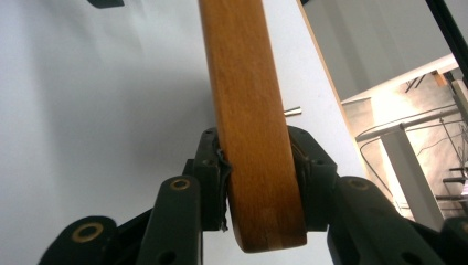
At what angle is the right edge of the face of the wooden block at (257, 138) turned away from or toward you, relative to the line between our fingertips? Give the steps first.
Normal (right, down, forward): [0.04, -0.14, -0.99]
Line between the fingertips: [1.00, 0.01, 0.01]
Result: away by 1 degree
